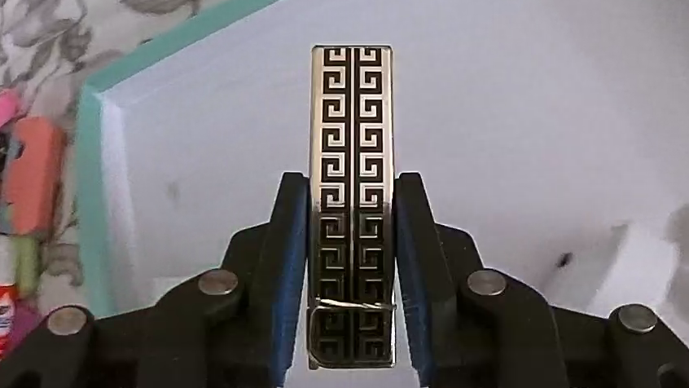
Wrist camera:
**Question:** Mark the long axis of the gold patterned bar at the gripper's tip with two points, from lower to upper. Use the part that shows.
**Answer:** (348, 368) and (351, 45)

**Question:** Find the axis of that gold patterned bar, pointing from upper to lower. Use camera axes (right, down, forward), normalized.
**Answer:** x=-0.01, y=0.99, z=-0.11

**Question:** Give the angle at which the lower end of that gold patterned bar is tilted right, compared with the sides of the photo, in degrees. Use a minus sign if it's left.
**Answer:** -1

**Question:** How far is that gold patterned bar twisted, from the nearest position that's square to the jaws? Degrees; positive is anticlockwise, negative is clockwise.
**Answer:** -1

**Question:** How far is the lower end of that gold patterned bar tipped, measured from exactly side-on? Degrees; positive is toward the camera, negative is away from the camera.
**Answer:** 5

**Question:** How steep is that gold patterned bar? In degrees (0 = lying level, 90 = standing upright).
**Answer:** 8°

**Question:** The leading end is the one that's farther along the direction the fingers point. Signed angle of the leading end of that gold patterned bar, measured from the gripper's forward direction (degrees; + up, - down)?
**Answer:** 53

